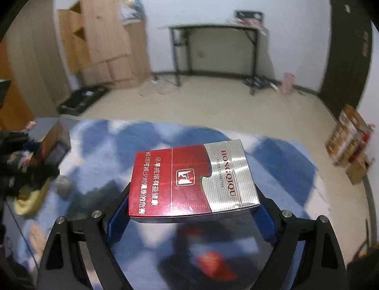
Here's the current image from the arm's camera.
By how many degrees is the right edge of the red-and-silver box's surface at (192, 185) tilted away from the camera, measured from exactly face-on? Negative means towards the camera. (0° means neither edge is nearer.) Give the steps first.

Normal (right, down, forward): (-0.13, -0.62, -0.78)
Result: -7

